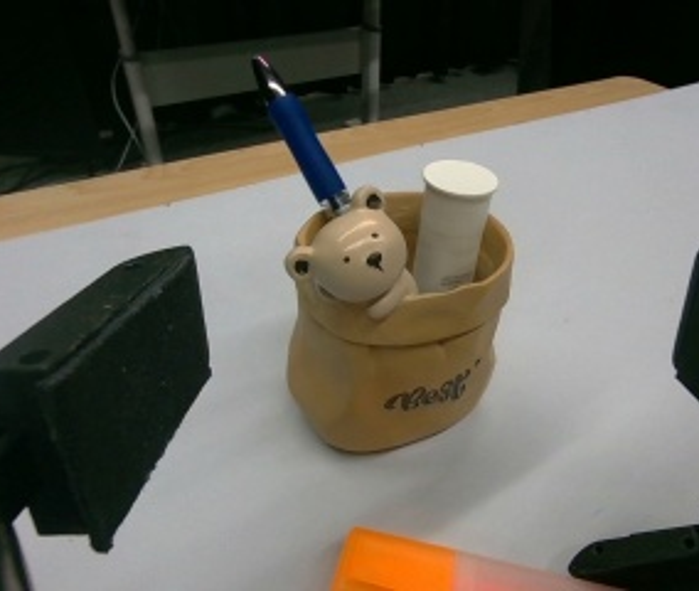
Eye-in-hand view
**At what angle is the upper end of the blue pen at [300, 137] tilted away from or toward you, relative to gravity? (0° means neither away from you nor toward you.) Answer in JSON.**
{"direction": "away", "degrees": 32}

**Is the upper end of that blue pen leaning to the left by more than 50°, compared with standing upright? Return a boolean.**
false

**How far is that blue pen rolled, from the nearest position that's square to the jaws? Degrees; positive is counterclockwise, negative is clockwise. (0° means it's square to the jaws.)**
28

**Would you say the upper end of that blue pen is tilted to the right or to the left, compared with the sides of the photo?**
left

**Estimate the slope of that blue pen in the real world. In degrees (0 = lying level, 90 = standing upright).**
50°

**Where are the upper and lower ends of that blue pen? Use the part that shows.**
[255, 56] and [341, 211]

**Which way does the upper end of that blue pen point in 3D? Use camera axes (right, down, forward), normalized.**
x=-0.49, y=-0.86, z=-0.16

